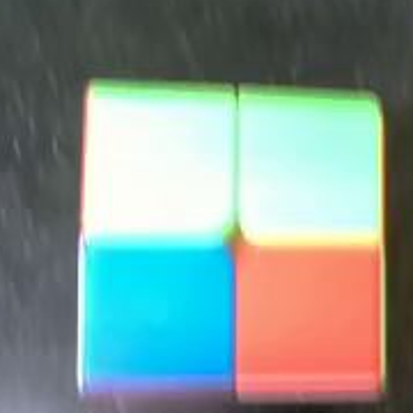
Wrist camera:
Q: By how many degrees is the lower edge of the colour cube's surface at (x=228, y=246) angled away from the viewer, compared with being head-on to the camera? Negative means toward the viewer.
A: -11
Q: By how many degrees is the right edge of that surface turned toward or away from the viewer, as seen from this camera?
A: 4 degrees toward the viewer
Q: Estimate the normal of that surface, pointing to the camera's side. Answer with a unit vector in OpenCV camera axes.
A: [-0.09, -0.25, -0.97]
